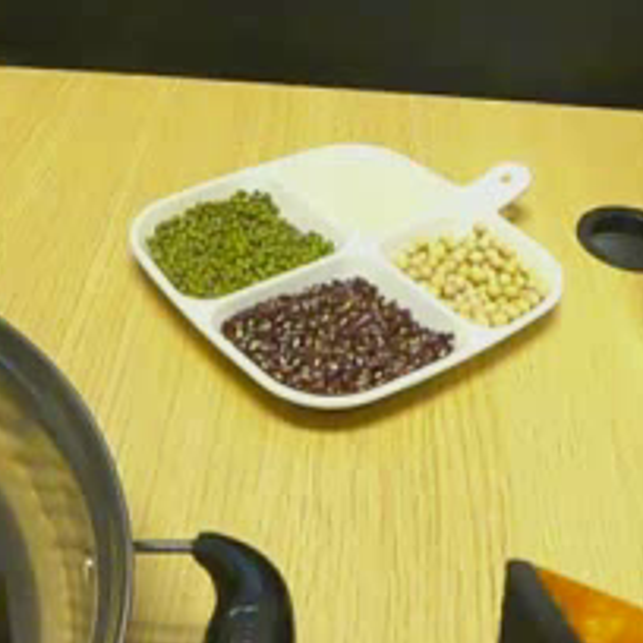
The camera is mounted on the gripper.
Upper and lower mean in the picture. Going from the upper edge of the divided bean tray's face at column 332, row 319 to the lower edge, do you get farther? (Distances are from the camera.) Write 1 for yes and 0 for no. 0
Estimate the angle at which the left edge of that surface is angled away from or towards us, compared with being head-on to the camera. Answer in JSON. {"direction": "towards", "degrees": 4}
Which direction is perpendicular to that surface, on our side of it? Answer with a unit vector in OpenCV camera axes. [0.05, -0.72, -0.70]
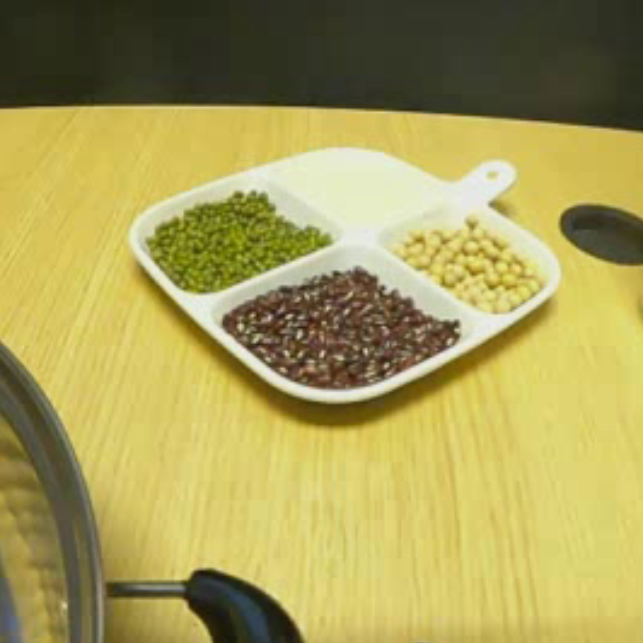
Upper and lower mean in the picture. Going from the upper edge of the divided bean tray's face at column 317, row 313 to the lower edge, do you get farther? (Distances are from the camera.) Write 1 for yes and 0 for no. 0
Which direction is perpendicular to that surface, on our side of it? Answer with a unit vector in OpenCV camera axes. [0.03, -0.74, -0.67]
